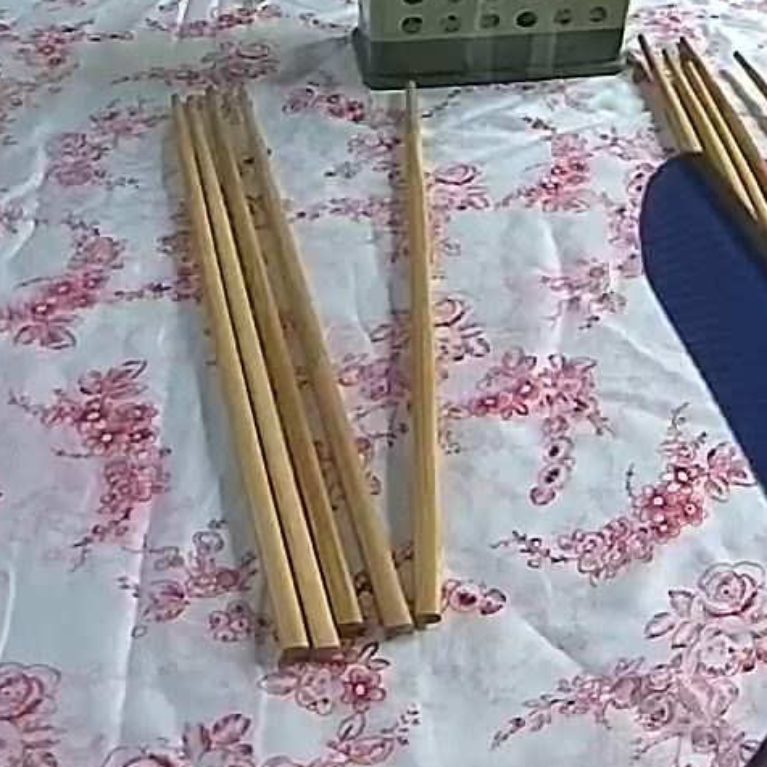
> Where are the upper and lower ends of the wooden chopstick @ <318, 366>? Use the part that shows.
<239, 94> and <400, 632>
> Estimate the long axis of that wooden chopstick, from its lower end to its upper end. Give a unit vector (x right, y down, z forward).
x=-0.26, y=-0.73, z=0.63
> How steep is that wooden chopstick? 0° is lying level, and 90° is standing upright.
0 degrees
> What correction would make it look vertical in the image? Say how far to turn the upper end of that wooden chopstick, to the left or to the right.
turn it 17 degrees right
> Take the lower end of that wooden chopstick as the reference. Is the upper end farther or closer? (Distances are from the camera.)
farther
